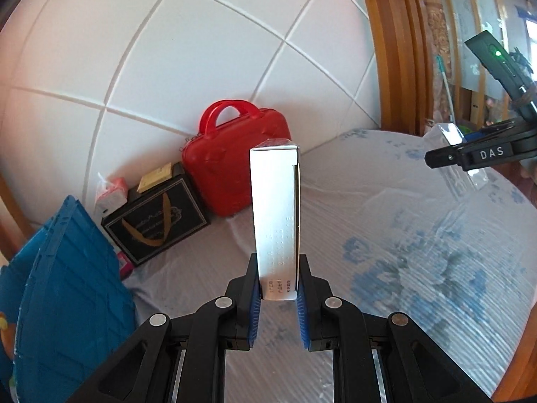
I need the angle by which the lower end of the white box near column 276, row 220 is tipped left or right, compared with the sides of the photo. 2 deg right
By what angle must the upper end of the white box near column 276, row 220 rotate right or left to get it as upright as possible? Turn it 17 deg left
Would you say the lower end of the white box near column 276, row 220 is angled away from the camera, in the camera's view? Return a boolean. True
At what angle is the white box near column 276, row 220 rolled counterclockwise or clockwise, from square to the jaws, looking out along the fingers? 2 deg counterclockwise
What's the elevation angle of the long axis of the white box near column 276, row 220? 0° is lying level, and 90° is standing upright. 61 deg
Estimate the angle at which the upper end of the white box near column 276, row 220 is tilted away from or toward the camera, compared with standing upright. 25 deg away
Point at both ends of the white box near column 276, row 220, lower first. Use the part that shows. column 279, row 300 and column 274, row 139
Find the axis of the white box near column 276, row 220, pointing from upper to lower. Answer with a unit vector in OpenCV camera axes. x=0.04, y=0.98, z=0.20
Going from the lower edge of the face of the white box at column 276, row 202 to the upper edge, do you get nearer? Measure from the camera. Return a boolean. True
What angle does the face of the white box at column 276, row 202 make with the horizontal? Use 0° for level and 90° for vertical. 62 deg
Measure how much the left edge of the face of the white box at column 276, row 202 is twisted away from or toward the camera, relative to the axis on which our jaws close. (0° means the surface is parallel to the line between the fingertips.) 2 deg away
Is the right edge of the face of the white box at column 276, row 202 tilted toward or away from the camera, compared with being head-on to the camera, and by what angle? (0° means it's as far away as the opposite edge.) 2 deg toward
